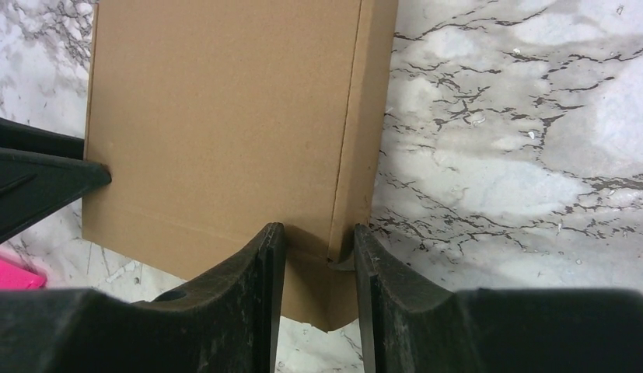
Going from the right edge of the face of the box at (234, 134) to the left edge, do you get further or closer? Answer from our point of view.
further
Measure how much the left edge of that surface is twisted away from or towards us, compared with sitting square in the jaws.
27° away from us
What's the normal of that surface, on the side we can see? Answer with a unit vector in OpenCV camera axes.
x=-0.49, y=0.01, z=-0.87
